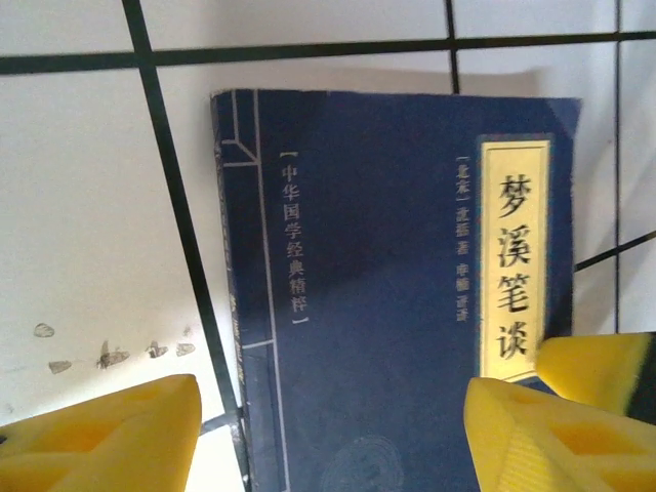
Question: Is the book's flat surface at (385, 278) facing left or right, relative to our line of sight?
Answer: Right

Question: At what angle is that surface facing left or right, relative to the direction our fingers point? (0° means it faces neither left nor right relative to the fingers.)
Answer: 26 degrees right

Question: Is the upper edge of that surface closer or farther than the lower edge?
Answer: Closer

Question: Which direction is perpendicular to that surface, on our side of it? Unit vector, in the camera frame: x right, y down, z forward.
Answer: [0.42, 0.13, -0.90]

